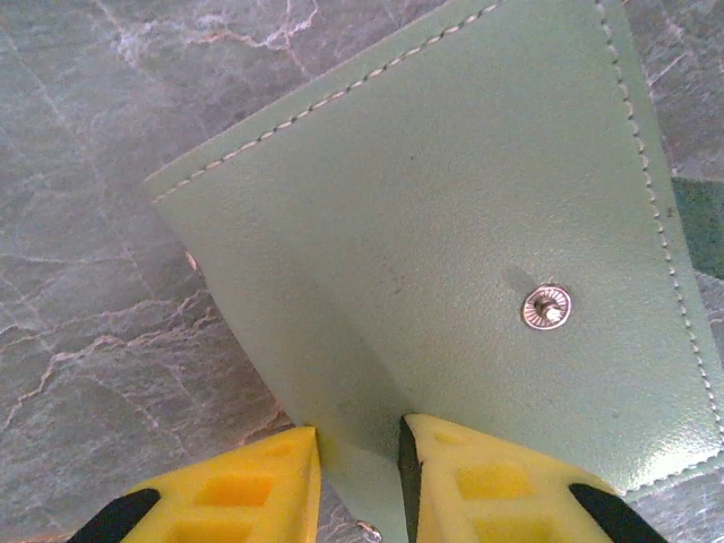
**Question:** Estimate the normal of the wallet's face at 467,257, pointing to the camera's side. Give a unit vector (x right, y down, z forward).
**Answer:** x=0.04, y=0.32, z=-0.95

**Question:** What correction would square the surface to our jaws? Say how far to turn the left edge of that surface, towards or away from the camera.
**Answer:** turn it 3° away from the camera

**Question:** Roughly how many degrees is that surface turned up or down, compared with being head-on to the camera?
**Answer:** 18° down

